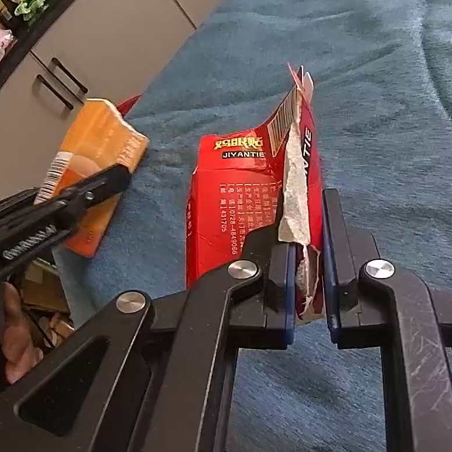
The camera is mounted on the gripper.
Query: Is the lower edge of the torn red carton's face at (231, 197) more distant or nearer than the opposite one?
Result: nearer
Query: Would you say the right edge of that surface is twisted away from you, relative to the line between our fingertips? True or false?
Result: false
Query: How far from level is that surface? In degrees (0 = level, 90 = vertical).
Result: 14°
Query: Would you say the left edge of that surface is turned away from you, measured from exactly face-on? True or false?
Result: true
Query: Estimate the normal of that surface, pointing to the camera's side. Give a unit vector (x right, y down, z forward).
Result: [-0.31, -0.40, -0.86]
